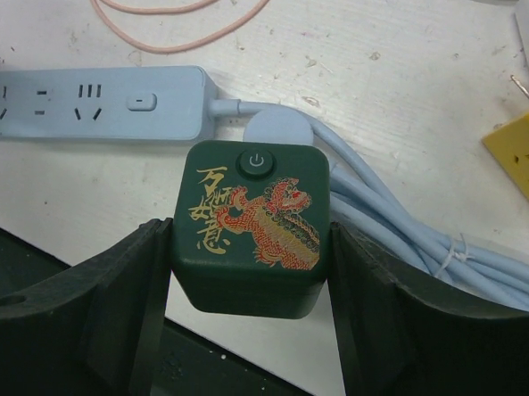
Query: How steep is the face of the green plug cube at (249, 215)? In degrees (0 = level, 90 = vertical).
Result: 31 degrees
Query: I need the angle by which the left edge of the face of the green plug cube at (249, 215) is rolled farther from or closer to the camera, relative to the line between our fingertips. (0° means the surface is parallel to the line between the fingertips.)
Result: farther by 1 degree
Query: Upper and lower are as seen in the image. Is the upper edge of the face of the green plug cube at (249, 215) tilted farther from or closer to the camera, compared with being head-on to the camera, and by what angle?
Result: farther by 29 degrees
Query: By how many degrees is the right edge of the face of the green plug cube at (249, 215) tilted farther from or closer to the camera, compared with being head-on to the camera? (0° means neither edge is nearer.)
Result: closer by 2 degrees
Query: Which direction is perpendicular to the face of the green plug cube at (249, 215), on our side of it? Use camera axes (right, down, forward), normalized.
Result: x=0.00, y=-0.52, z=-0.86
